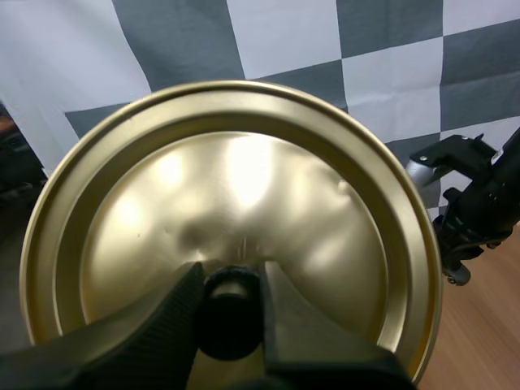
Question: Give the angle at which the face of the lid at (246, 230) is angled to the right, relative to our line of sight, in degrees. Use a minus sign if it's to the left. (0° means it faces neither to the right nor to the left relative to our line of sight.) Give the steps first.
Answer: Normal (right, down, forward): [-0.04, -0.01, -1.00]
Result: -5

